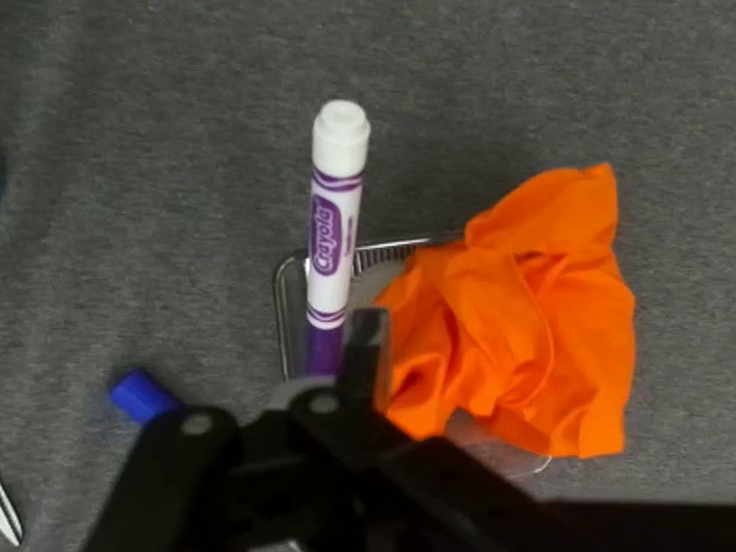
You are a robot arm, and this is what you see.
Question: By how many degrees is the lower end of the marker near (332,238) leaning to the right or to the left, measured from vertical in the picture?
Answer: to the left by 5°

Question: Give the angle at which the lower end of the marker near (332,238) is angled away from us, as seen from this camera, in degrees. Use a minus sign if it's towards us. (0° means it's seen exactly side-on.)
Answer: 51

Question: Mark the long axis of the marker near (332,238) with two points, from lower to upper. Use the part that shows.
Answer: (320,375) and (344,100)

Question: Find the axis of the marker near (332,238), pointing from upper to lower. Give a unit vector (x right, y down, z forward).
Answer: [-0.10, 0.62, 0.78]

